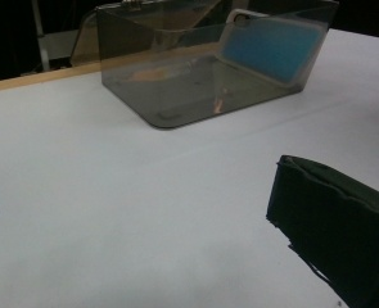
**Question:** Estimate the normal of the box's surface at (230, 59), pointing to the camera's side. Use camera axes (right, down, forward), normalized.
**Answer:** (0.58, 0.53, -0.62)

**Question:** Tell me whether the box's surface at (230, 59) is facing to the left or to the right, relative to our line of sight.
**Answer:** To the right

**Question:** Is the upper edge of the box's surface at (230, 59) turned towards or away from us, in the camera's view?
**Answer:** Towards us

